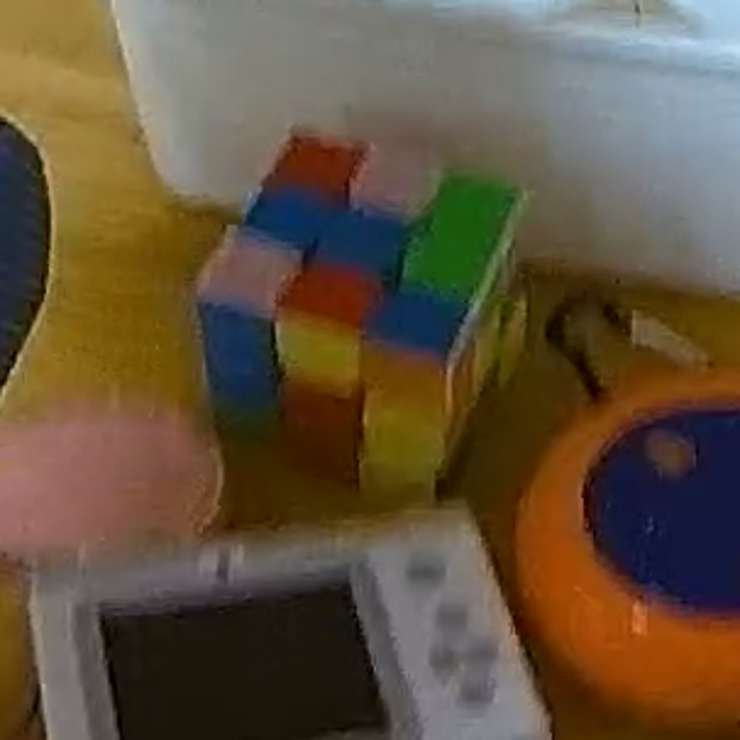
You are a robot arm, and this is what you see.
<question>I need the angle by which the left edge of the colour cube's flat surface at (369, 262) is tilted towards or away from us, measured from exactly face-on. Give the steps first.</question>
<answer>Normal (right, down, forward): x=-0.01, y=-0.62, z=-0.79
Result: Away from us by 1°.</answer>
